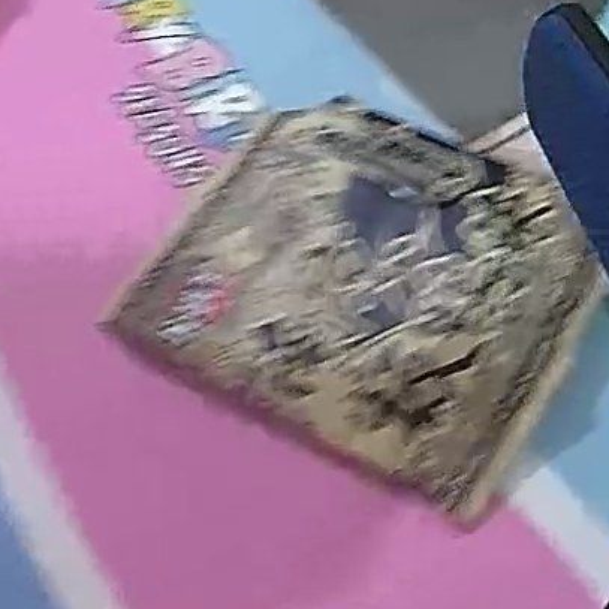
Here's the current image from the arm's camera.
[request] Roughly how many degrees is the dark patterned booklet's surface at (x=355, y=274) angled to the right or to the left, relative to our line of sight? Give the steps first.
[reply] Normal (right, down, forward): [-0.17, -0.44, -0.88]
Result: left by 9 degrees
